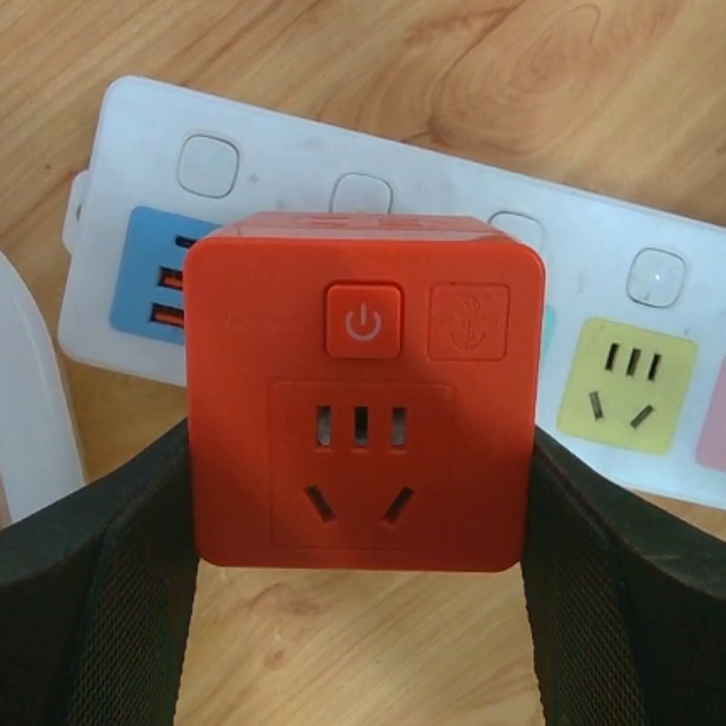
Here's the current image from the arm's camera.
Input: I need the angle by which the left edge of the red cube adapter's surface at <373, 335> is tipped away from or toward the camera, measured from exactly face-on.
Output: 0 degrees
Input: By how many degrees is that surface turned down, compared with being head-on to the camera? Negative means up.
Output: 11
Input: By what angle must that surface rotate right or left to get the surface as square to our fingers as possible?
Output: 0 degrees
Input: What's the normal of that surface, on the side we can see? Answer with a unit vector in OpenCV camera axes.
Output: [-0.02, 0.23, -0.97]
